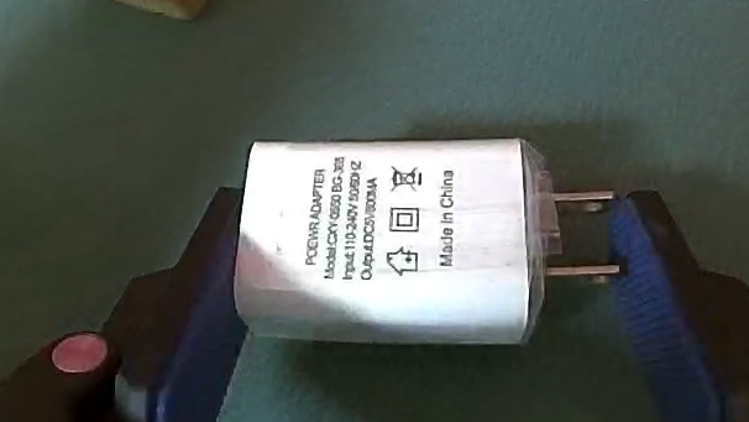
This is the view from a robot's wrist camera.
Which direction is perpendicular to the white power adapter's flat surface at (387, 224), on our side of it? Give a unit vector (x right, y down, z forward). [-0.13, -0.34, -0.93]
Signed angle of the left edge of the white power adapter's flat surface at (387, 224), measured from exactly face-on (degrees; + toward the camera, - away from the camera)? -7
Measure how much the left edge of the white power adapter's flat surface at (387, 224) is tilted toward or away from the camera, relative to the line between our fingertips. 4° away
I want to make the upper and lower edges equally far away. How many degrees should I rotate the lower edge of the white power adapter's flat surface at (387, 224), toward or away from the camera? turn it 19° away from the camera
